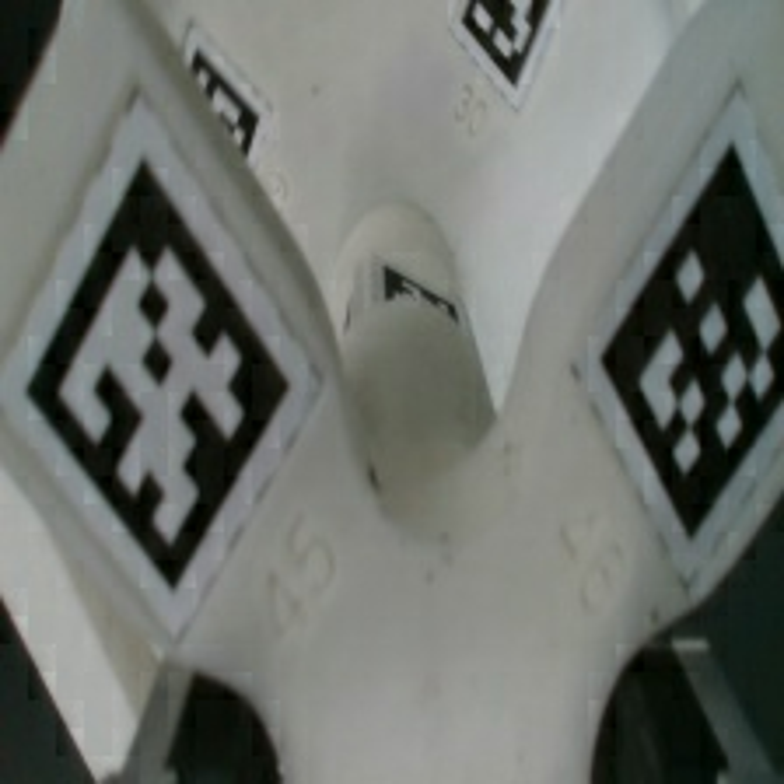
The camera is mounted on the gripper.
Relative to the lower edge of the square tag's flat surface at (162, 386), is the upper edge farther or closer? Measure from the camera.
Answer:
closer
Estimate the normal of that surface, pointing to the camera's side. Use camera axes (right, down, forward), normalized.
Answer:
x=0.12, y=0.38, z=-0.92
